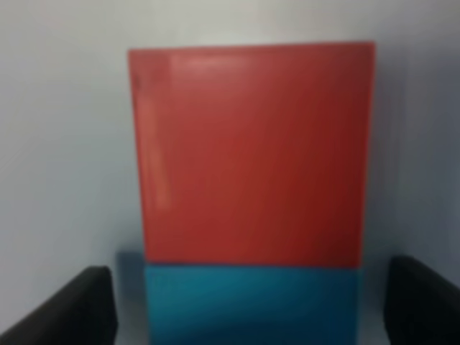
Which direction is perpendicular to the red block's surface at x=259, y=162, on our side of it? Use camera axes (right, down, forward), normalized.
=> [-0.08, 0.29, -0.95]
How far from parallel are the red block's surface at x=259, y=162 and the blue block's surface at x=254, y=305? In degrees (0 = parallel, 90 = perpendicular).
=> 1°
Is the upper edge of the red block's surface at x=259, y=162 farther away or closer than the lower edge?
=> closer
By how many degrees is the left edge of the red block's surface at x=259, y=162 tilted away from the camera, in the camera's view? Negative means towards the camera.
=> 1
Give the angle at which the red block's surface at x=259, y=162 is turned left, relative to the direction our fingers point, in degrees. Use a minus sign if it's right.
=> 5
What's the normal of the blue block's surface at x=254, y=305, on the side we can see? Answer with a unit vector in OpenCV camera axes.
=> [-0.08, 0.27, -0.96]
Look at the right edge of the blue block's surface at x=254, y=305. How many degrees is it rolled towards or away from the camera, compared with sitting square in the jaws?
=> 5° towards the camera
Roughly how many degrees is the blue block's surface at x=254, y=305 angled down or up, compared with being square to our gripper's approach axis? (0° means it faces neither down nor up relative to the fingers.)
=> 6° up
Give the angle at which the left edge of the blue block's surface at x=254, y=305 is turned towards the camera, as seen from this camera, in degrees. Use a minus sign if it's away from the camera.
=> -2
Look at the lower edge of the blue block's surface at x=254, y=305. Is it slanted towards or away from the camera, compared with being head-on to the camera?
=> away from the camera
